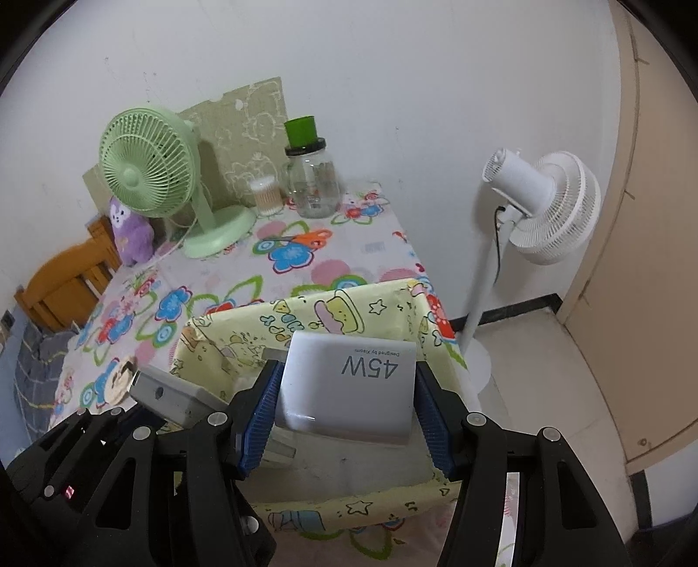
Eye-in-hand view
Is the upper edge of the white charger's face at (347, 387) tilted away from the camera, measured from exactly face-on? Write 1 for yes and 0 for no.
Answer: 1
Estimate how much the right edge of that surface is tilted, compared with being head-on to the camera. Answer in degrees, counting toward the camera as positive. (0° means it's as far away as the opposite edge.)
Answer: 4
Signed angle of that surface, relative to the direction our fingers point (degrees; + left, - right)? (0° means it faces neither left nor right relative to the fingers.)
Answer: 7
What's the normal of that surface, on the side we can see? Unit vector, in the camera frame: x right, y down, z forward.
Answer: x=-0.07, y=-0.55, z=-0.83
